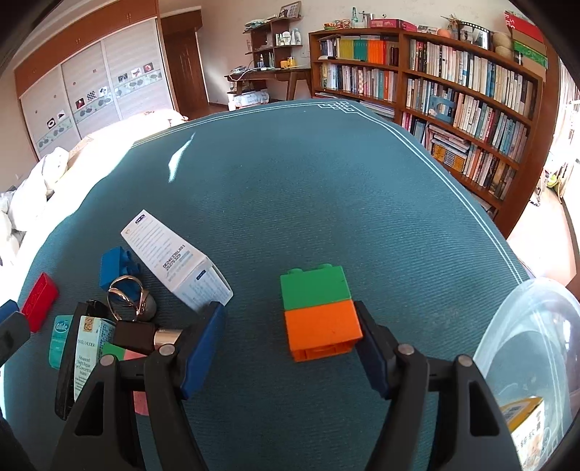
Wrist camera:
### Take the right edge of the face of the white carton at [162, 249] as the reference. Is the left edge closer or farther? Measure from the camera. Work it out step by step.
Normal (right, down, forward): [-0.09, -0.61, -0.79]
Result: Farther

